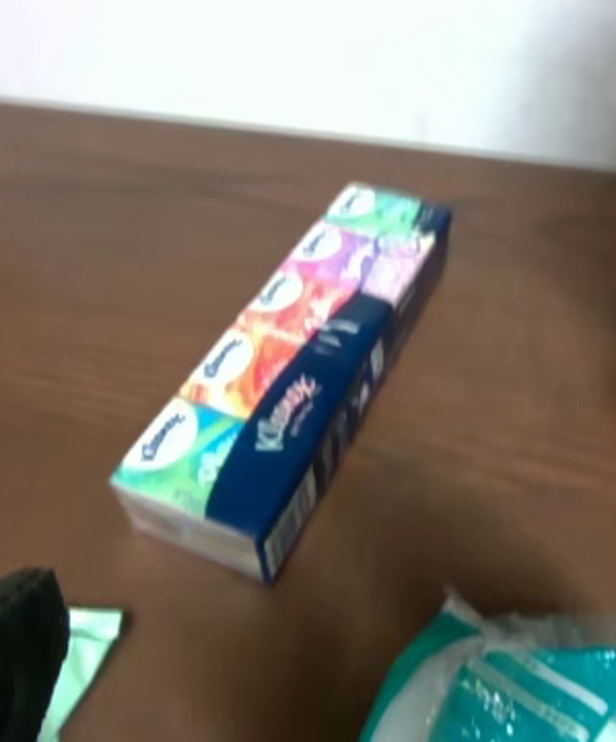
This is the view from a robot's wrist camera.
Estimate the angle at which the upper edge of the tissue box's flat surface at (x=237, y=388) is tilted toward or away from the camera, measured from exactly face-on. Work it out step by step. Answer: Normal (right, down, forward): [-0.03, -0.66, -0.75]
Result: Away by 40°.
